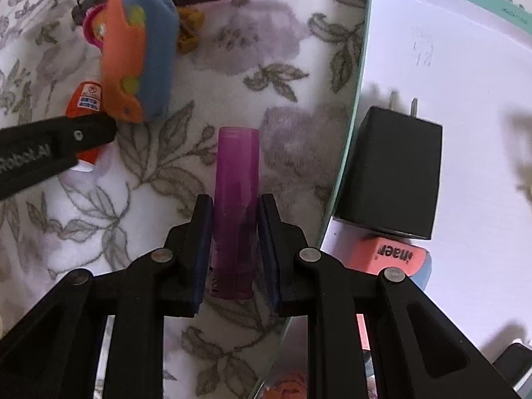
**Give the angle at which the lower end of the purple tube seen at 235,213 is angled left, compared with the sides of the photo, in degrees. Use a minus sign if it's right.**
2

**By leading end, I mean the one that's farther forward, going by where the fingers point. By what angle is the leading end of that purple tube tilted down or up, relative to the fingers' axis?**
Up by 61 degrees

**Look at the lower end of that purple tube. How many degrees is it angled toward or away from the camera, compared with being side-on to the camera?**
Away by 4 degrees

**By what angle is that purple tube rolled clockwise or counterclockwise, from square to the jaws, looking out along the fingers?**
Clockwise by 2 degrees

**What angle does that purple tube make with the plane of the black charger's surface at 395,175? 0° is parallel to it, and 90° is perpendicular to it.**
6 degrees

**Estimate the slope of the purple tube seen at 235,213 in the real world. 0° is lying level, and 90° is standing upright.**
1 degree

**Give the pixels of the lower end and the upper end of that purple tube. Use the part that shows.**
232,299 and 238,127

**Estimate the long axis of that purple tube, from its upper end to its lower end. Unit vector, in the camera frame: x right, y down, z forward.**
x=-0.02, y=1.00, z=0.00

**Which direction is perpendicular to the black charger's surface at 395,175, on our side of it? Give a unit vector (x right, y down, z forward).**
x=-0.10, y=-0.11, z=-0.99

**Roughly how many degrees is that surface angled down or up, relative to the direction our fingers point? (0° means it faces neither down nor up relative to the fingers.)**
Up by 36 degrees

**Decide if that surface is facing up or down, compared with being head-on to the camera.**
Up

